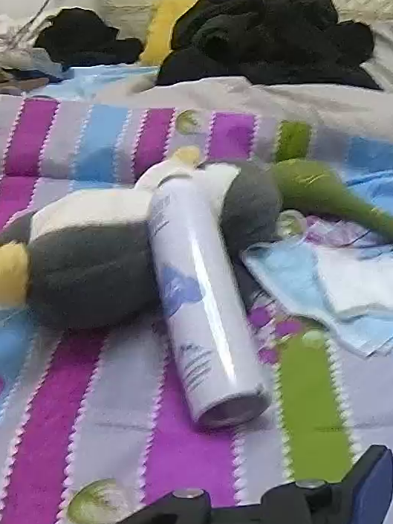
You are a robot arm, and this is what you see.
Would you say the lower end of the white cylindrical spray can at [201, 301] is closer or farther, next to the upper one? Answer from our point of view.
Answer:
Closer.
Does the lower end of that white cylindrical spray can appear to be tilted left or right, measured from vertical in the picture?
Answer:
Right.
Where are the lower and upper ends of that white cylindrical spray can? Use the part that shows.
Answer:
[237, 424] and [174, 177]
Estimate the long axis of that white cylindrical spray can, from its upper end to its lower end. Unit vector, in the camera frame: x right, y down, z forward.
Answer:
(0.20, 0.78, -0.60)
